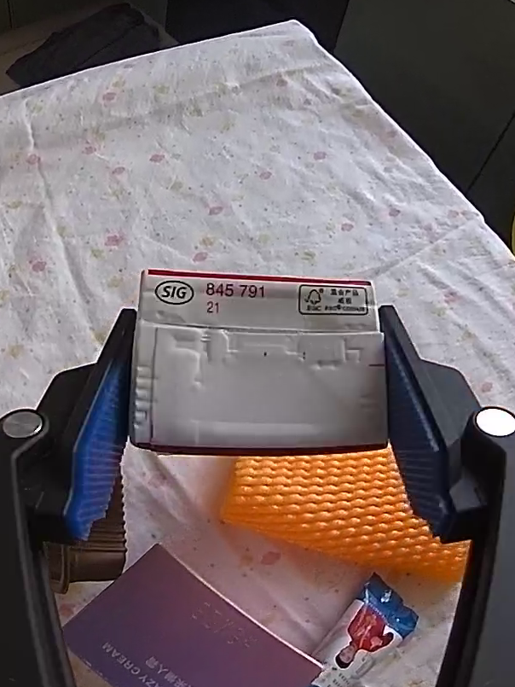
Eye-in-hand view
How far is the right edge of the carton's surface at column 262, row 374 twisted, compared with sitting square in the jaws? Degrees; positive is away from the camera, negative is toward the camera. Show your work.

Normal (right, down, forward): [0.08, -0.07, -0.99]
Line between the fingertips: [1.00, 0.00, 0.03]
Result: 3

